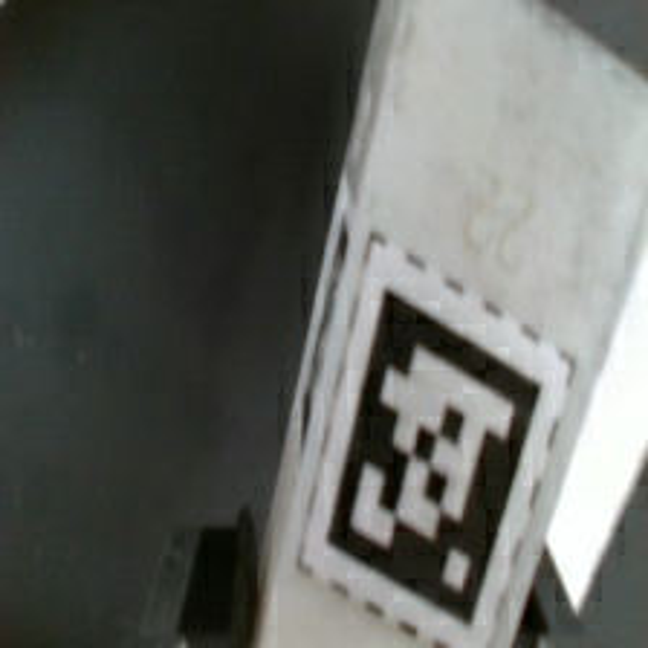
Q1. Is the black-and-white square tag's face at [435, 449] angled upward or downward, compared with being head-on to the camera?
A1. down

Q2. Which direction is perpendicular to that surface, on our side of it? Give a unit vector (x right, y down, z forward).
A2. (-0.03, 0.28, -0.96)

